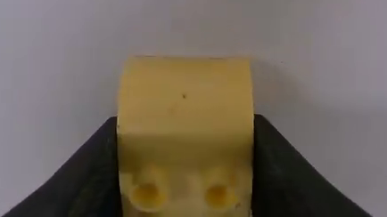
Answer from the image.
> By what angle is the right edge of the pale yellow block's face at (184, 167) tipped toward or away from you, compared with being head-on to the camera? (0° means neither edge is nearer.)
4 deg toward me.
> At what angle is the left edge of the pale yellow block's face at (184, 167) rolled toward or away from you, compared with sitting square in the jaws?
3 deg away from me.
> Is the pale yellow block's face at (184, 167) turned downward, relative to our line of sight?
Yes.
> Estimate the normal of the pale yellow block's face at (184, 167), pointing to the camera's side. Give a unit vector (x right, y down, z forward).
x=-0.04, y=0.39, z=-0.92
